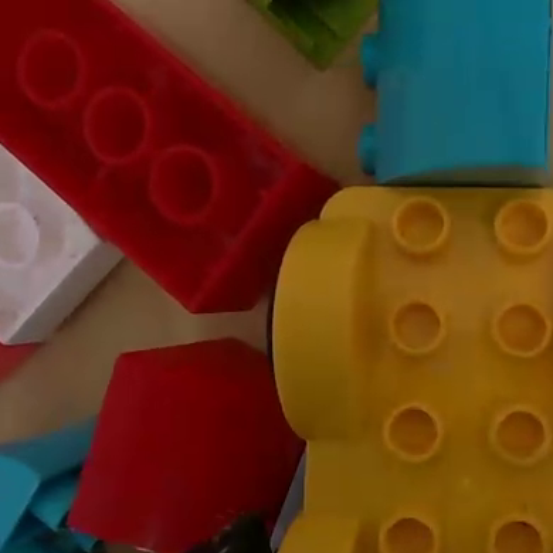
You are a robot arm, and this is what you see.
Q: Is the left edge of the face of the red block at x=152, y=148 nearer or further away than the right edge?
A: Further away
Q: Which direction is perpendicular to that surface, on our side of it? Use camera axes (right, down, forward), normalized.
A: (-0.42, -0.03, -0.91)
